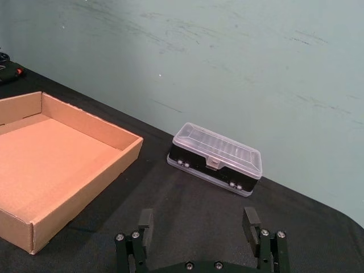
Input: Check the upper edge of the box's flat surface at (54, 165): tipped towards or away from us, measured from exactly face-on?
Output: away
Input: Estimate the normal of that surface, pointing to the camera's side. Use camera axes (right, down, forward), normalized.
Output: [0.31, -0.84, -0.44]
